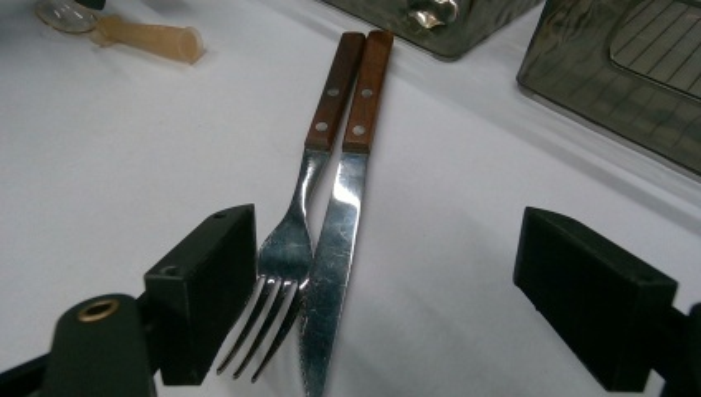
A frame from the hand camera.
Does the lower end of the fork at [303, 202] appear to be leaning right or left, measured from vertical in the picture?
Left
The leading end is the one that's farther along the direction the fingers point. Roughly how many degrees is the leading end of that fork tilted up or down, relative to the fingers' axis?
40 deg up
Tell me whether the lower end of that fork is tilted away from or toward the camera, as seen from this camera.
Toward
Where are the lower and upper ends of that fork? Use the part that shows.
[252, 382] and [351, 30]
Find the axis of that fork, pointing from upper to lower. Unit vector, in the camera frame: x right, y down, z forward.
x=-0.17, y=0.84, z=-0.52
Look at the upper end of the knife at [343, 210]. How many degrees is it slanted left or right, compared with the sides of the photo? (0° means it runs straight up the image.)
12 deg right
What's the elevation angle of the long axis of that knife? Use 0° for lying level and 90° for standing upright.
4 deg
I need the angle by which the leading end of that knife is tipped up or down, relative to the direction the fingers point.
40 deg up
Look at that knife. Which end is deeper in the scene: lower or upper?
Upper
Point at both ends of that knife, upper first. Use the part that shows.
[380, 30] and [304, 395]
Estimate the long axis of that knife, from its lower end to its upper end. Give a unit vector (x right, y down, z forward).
x=0.17, y=-0.84, z=0.52
